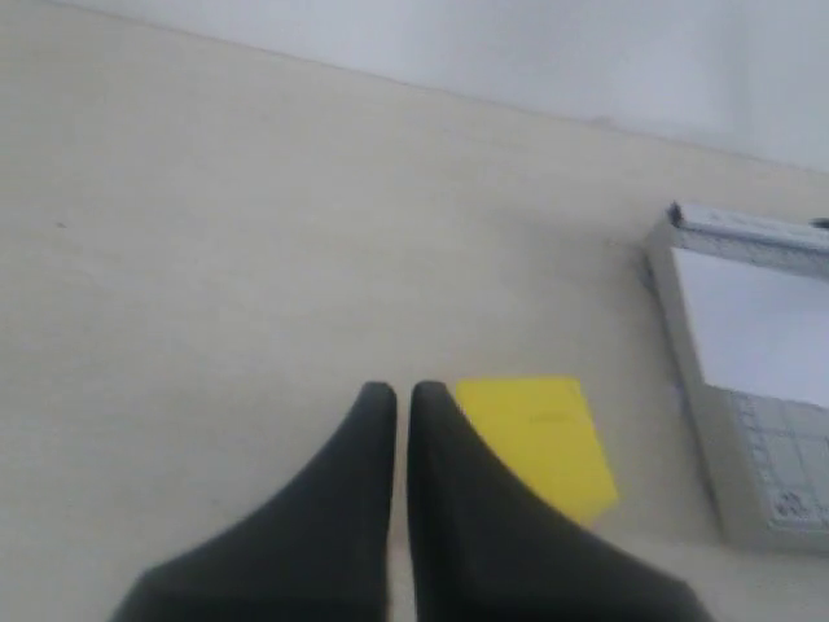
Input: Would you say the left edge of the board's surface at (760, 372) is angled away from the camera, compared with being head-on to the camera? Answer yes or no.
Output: no
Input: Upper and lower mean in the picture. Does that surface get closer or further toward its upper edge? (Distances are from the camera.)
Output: further
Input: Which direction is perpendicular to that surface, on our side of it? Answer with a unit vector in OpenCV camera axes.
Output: [0.18, -0.61, -0.77]
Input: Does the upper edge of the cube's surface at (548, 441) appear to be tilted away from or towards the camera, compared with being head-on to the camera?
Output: away
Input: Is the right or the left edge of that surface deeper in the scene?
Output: right
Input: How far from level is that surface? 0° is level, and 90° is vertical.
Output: 1 degree
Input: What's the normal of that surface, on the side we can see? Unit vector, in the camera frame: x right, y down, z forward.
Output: [0.17, -0.59, -0.79]
